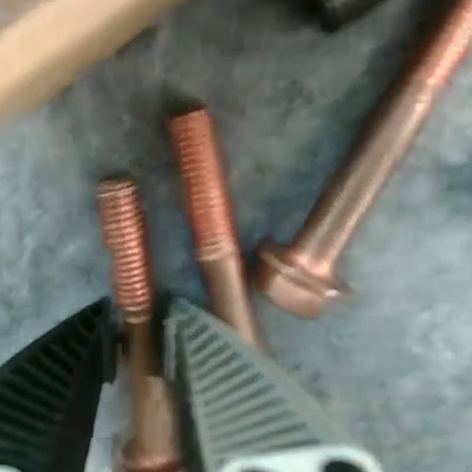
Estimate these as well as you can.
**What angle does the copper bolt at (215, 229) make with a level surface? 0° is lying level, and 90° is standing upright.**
1 degree

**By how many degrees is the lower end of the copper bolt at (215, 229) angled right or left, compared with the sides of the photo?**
13 degrees right

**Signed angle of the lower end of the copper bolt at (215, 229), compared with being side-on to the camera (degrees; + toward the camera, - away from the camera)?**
-19

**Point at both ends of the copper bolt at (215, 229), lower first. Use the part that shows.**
(242, 348) and (188, 112)

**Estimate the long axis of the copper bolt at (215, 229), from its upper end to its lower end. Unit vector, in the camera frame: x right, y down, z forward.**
[0.20, 0.92, 0.33]

